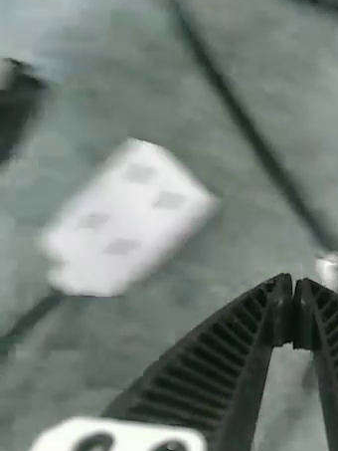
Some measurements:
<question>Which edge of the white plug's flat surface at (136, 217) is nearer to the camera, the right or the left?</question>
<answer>Right</answer>
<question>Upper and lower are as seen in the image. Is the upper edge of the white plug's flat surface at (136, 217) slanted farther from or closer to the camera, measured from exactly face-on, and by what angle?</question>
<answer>2 deg farther</answer>
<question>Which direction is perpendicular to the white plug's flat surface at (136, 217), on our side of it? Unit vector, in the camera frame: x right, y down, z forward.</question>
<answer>(-0.22, -0.01, -0.98)</answer>
